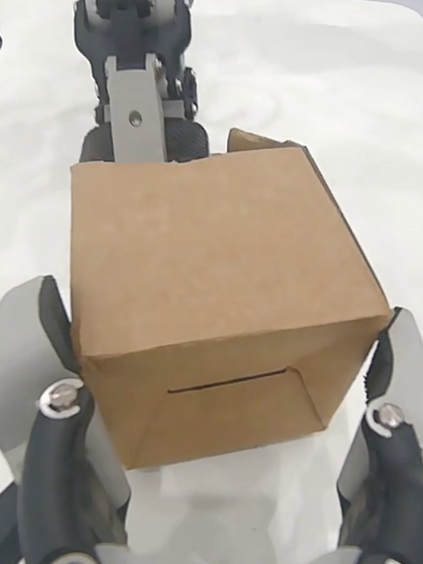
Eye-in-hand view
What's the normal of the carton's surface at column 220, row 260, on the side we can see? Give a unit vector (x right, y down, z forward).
[-0.01, -0.66, -0.76]
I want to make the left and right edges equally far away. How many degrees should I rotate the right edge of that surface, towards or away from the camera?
0°.
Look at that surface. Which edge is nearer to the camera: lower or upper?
The lower edge.
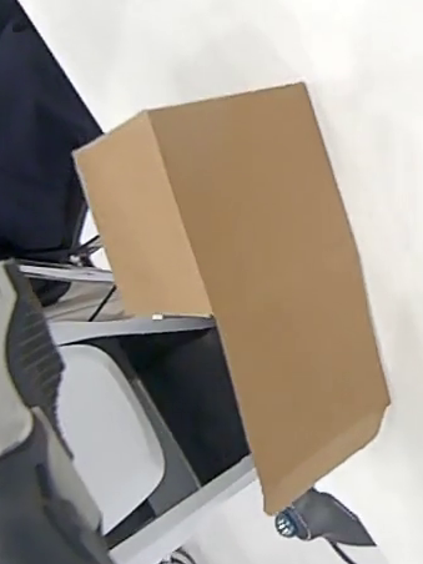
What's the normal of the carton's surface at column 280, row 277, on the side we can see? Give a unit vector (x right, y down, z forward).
[0.52, 0.03, -0.85]
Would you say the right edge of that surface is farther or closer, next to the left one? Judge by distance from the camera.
Farther.
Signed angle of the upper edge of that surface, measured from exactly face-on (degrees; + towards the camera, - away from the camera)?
1
